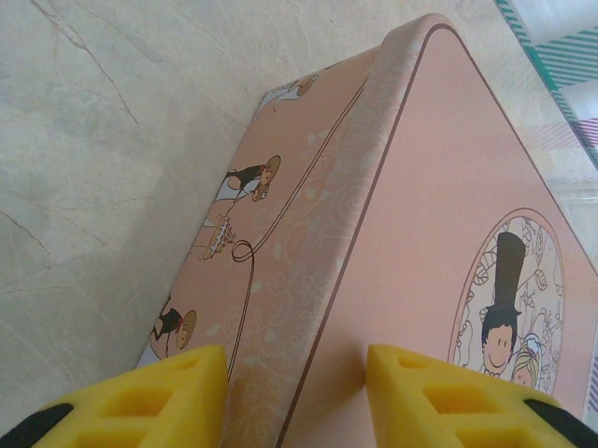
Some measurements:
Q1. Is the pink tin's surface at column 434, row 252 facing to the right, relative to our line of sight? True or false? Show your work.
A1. Normal (right, down, forward): x=0.62, y=0.03, z=-0.78
Result: True.

